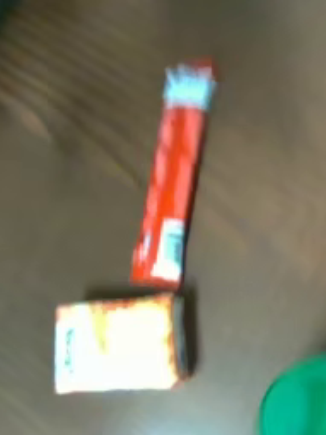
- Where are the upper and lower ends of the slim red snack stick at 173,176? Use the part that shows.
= 195,58 and 152,285
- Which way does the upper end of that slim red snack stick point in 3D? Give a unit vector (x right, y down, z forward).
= (0.19, -0.94, 0.28)
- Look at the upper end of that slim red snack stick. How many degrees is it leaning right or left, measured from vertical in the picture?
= right by 11 degrees
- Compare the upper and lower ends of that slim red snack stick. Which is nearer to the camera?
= lower
